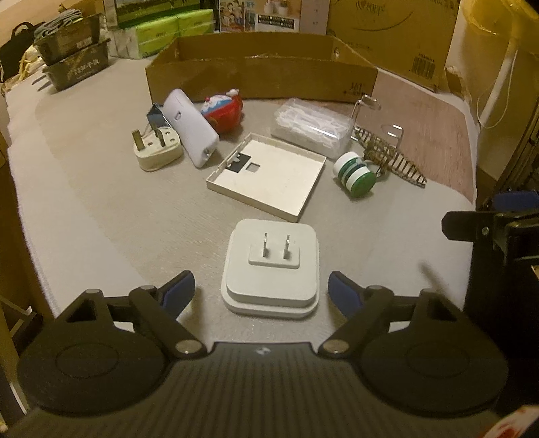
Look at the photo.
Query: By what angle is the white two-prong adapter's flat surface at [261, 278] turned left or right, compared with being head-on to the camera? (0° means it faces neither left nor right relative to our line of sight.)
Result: right by 2 degrees
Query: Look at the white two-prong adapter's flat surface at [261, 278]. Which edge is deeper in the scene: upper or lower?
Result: upper
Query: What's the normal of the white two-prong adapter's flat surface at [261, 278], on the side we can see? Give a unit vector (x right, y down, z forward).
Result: (0.05, -0.57, -0.82)
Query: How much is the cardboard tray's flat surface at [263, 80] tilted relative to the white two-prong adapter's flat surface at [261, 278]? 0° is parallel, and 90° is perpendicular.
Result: 89 degrees
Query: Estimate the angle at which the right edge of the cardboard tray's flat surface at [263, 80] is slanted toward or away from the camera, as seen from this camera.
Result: away by 6 degrees
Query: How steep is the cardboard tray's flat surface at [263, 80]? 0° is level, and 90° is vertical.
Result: 90 degrees
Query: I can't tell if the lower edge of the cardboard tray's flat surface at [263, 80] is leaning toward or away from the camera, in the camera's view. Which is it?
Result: away
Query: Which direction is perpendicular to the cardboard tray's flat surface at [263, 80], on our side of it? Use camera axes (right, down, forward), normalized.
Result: (0.10, 0.81, -0.58)
